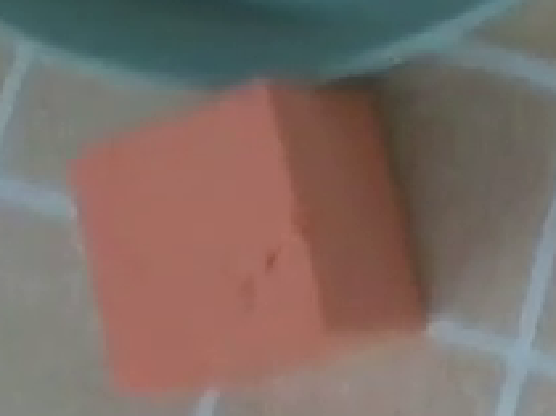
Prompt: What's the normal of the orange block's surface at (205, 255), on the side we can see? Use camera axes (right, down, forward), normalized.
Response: x=-0.45, y=0.01, z=-0.89

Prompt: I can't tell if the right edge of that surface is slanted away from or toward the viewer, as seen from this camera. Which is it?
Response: toward

